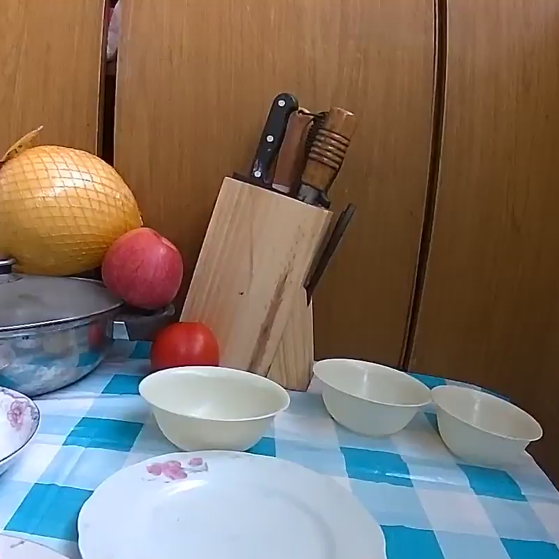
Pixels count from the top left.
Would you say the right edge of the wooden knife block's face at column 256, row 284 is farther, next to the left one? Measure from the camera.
No.
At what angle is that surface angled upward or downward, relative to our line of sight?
Down by 7°.
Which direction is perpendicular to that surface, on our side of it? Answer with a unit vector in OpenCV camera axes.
[-0.18, 0.11, -0.98]
